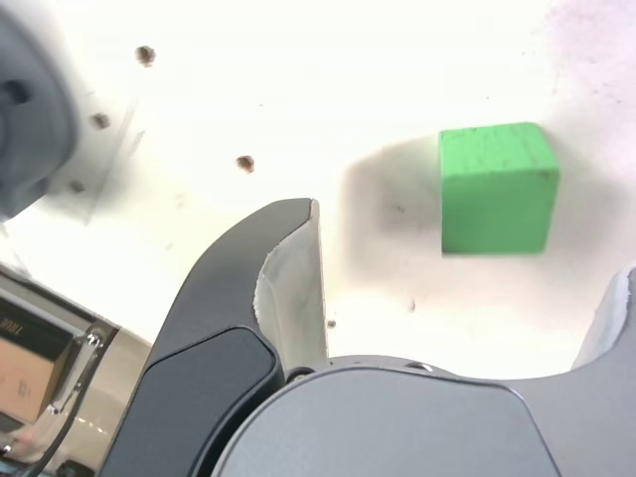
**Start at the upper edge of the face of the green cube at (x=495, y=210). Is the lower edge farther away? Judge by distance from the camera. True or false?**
true

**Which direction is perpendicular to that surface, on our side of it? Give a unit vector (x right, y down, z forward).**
x=-0.21, y=0.61, z=-0.77

